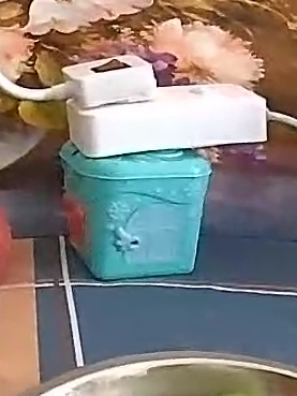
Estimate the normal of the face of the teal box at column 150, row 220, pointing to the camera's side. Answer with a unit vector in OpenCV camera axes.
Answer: (0.33, 0.38, -0.86)
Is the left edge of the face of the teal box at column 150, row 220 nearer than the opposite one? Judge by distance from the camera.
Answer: yes
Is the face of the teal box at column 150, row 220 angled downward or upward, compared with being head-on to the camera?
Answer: down
